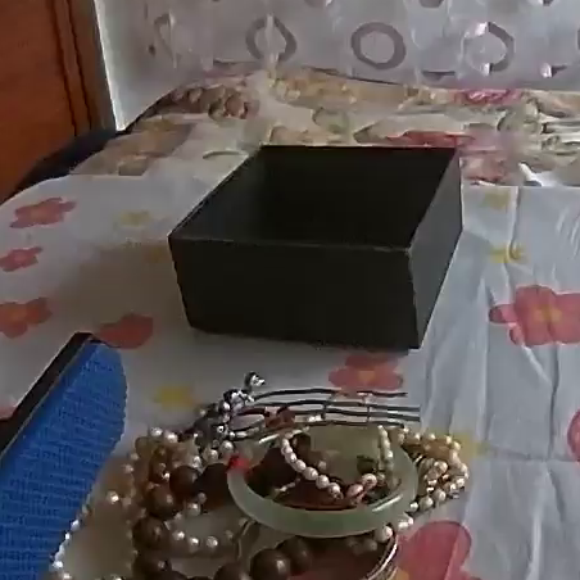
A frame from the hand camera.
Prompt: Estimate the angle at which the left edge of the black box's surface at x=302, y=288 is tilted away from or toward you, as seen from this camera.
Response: away from me by 23 degrees

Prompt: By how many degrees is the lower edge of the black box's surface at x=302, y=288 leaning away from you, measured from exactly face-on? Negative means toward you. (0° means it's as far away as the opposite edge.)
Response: 34

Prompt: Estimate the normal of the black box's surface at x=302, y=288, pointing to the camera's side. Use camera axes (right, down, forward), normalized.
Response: (-0.34, 0.53, -0.78)

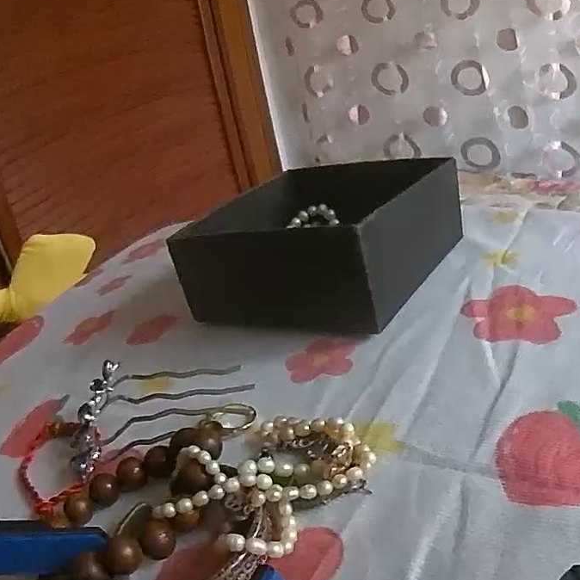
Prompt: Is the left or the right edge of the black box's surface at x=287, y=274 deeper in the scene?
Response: the left edge

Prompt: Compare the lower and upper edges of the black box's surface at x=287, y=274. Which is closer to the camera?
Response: the upper edge

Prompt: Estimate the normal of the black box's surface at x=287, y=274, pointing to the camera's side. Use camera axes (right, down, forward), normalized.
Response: (-0.53, 0.48, -0.69)

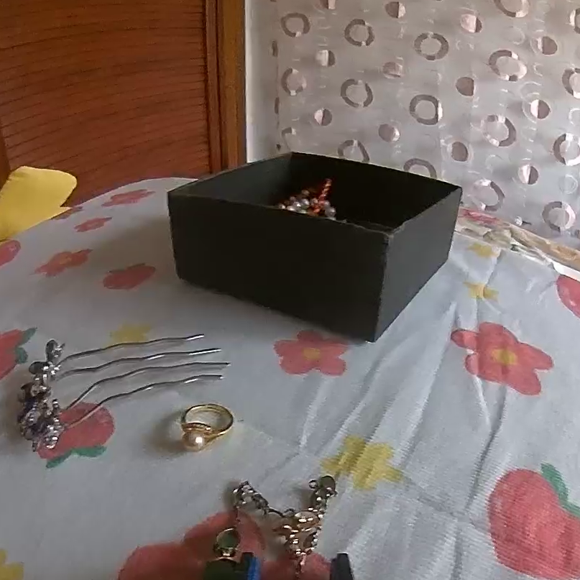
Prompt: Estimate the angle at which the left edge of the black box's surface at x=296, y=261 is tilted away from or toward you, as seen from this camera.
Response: away from me by 34 degrees

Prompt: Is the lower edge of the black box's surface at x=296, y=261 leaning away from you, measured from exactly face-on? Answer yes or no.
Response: yes

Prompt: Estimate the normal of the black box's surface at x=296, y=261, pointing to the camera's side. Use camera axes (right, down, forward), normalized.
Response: (-0.54, 0.42, -0.73)

